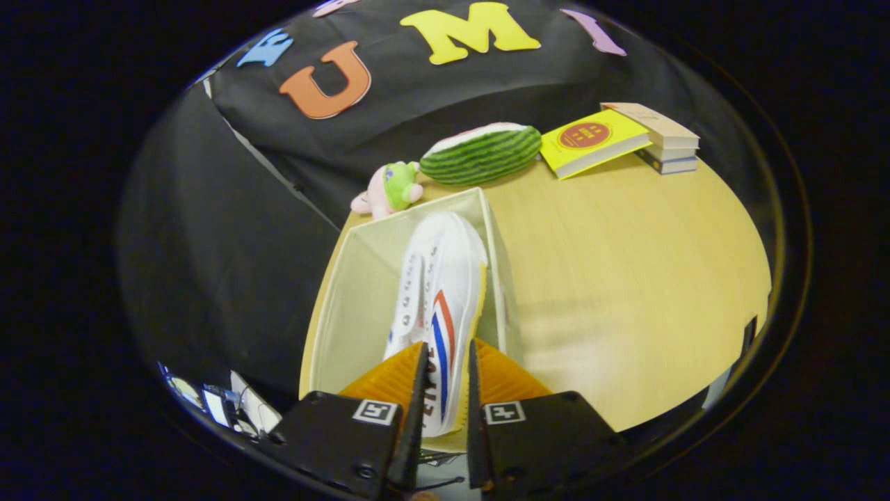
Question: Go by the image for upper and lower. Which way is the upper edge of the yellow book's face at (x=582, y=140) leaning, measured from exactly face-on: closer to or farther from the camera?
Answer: farther from the camera

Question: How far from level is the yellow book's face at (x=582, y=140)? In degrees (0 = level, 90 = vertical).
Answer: 19 degrees

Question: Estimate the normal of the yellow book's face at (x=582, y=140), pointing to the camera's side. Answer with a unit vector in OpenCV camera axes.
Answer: [-0.68, -0.42, -0.60]

